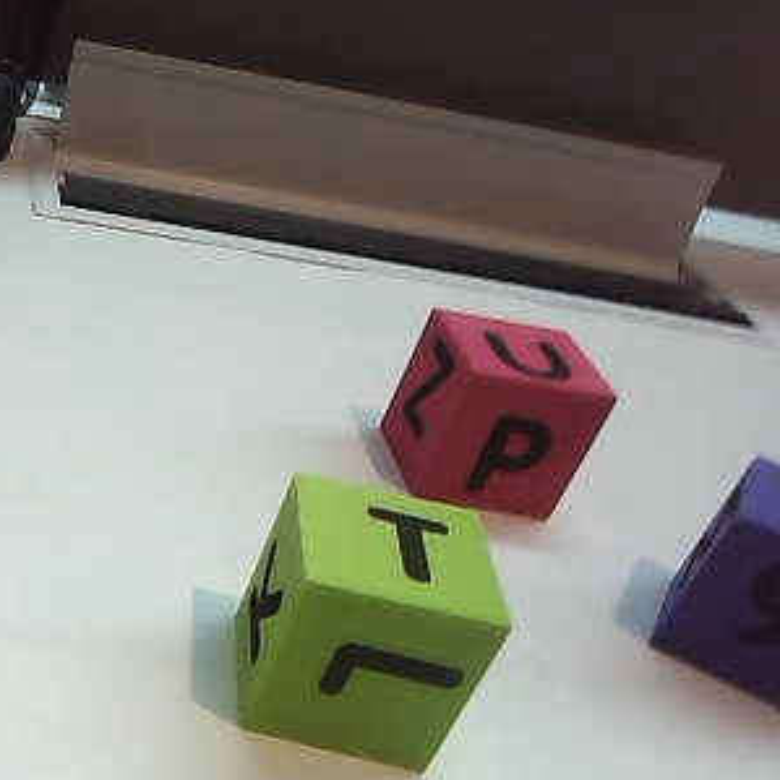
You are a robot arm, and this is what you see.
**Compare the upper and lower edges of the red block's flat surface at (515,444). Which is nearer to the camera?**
The upper edge

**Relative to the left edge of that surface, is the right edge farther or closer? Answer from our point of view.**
Farther

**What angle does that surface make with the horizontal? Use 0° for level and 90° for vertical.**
89 degrees

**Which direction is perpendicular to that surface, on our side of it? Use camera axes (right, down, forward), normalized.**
[0.23, 0.47, -0.85]

